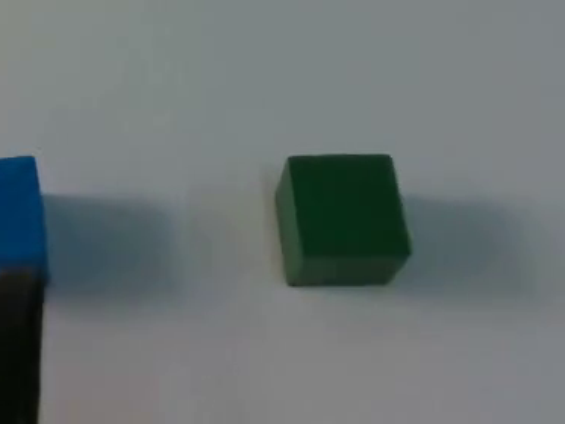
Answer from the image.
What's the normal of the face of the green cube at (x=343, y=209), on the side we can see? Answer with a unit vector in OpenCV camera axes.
[0.15, -0.38, -0.91]
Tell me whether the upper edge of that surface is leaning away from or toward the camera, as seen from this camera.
away
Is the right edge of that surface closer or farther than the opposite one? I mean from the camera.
farther
